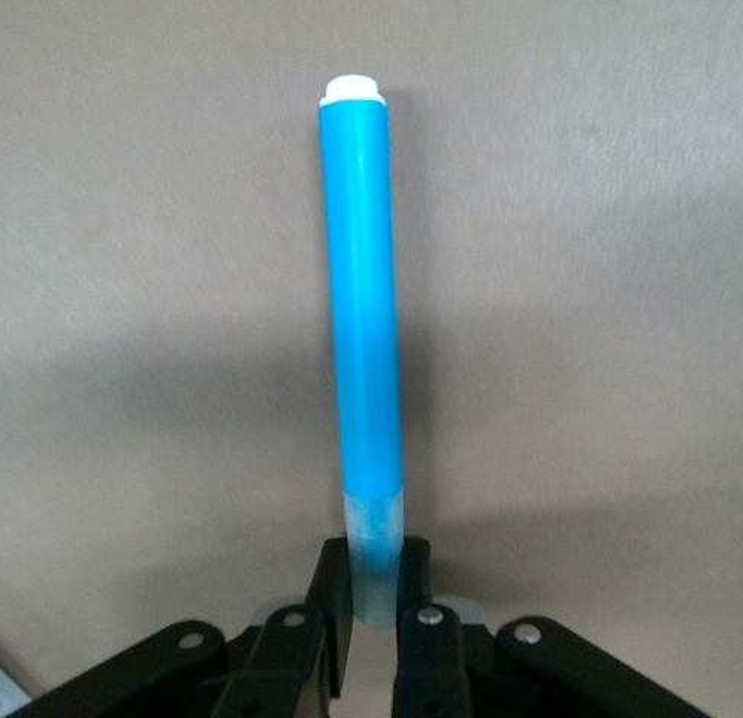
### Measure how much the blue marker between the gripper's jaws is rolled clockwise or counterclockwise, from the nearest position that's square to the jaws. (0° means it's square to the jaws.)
1 degree CCW

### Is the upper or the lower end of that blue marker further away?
lower

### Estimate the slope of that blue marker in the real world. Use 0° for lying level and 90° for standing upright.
5 degrees

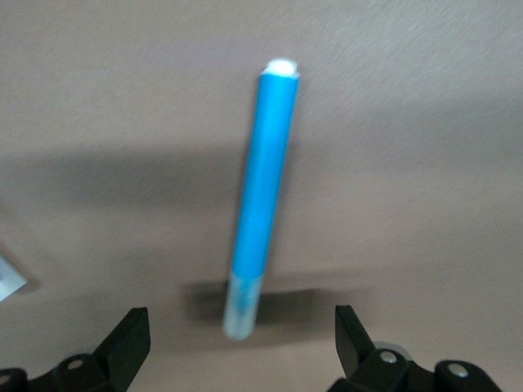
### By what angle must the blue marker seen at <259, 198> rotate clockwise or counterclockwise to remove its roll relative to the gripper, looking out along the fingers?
turn it 10 degrees CCW

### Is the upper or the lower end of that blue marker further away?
lower

